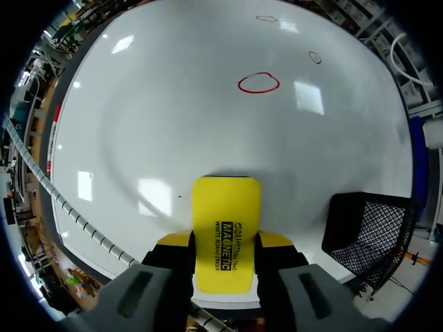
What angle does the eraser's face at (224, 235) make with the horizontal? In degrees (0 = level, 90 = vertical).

4 degrees

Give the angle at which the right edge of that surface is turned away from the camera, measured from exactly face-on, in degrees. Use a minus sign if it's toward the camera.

2

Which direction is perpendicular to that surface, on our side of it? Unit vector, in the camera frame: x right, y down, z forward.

x=0.01, y=-0.10, z=-1.00

